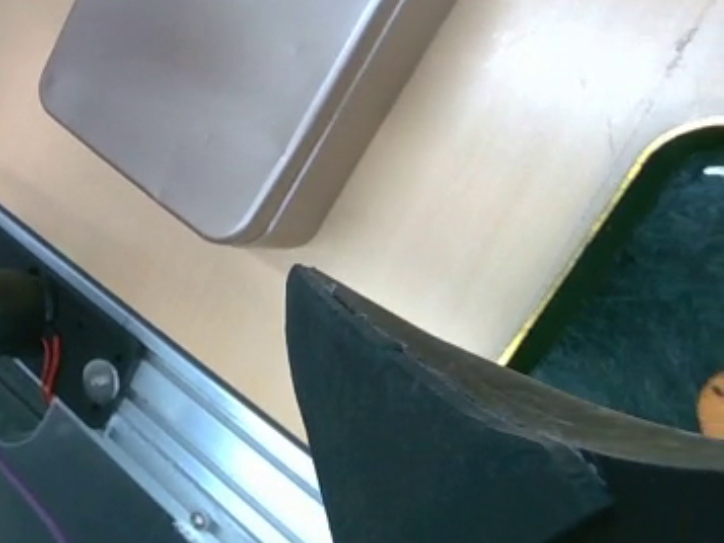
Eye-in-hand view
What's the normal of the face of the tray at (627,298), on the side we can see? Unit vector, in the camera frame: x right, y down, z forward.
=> (-0.46, -0.05, -0.88)
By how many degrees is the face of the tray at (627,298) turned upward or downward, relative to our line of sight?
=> Upward by 2°
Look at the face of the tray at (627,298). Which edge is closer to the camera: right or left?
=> The right edge
